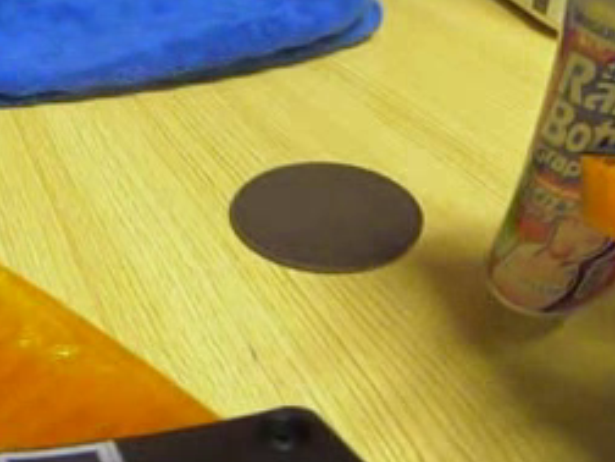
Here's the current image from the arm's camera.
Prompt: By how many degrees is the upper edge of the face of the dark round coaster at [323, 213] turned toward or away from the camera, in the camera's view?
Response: away from the camera by 52 degrees

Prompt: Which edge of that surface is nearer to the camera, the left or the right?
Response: the left edge

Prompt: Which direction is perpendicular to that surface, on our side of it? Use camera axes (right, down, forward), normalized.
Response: x=0.18, y=-0.76, z=-0.63

